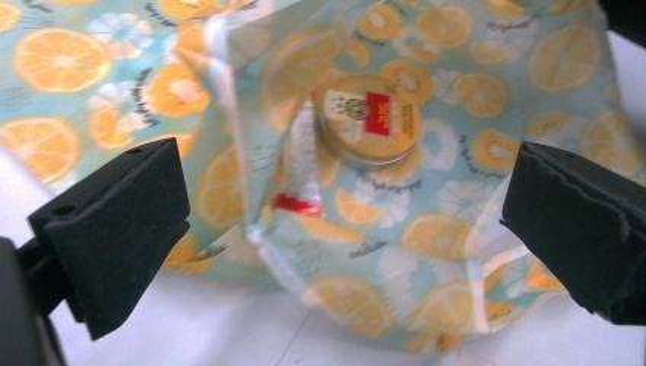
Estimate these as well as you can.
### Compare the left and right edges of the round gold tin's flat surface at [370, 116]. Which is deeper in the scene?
the right edge

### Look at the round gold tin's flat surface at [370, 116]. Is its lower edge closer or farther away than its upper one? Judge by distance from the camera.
closer

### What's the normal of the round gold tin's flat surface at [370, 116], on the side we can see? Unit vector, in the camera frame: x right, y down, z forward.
(0.19, -0.43, -0.88)

